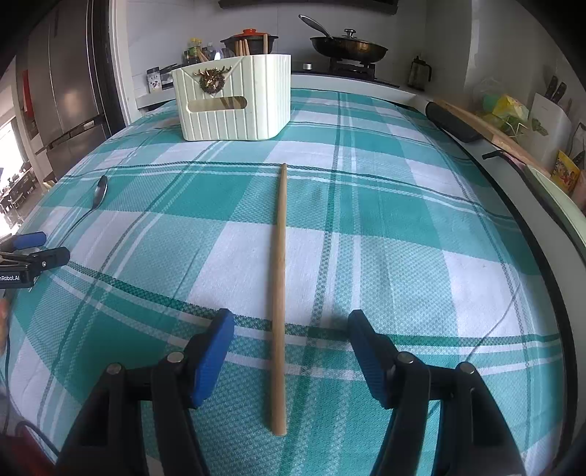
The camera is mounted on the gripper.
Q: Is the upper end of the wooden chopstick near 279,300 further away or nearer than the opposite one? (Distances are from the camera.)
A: further away
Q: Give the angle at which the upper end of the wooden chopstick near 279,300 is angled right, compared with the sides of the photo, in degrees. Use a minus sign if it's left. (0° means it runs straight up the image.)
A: 1
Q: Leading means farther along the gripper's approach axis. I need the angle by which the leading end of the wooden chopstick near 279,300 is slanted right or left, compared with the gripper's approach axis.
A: 0°
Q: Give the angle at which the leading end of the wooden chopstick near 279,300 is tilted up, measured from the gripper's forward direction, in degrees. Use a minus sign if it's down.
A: 35
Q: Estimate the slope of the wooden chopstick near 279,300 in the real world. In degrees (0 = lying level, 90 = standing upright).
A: 0°
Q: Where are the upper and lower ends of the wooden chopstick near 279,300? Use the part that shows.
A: 283,163 and 277,435
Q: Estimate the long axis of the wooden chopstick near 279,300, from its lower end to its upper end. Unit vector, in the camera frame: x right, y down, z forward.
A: (-0.02, -0.72, 0.69)
